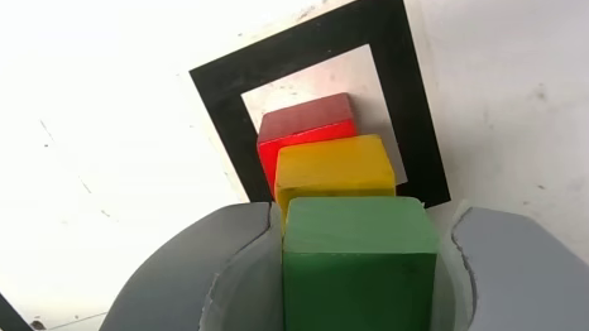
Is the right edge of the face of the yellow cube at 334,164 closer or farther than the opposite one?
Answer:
closer
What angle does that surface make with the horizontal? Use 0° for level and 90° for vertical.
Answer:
89°
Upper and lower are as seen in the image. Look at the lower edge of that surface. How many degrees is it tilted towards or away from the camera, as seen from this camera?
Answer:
66° towards
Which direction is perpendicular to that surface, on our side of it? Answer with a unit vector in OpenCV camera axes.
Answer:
x=-0.12, y=-0.91, z=-0.41
